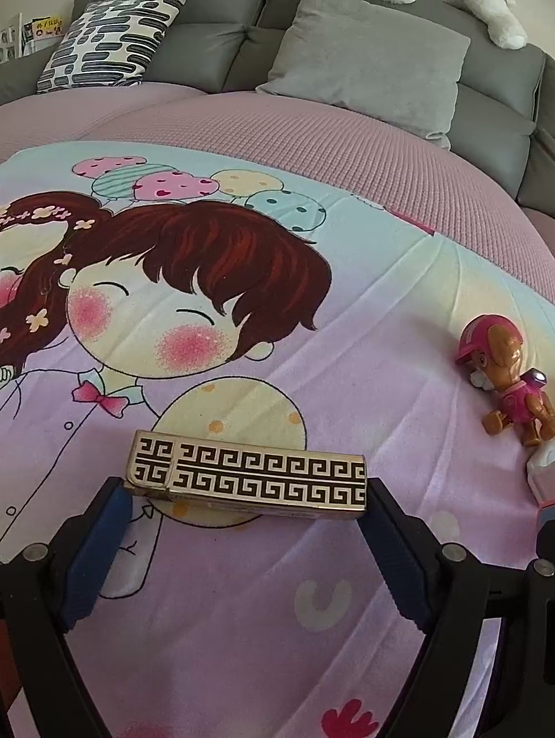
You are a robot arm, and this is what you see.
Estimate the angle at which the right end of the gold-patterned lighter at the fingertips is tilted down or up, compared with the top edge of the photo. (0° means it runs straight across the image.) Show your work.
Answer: Ends: right (367, 491); left (128, 458)
Result: Down by 8°
